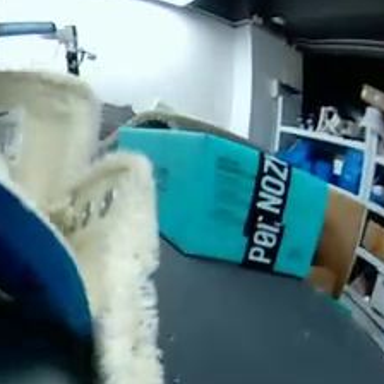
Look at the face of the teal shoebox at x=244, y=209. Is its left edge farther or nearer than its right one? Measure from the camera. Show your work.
Normal (right, down, forward): x=0.43, y=0.20, z=-0.88
Result: Nearer
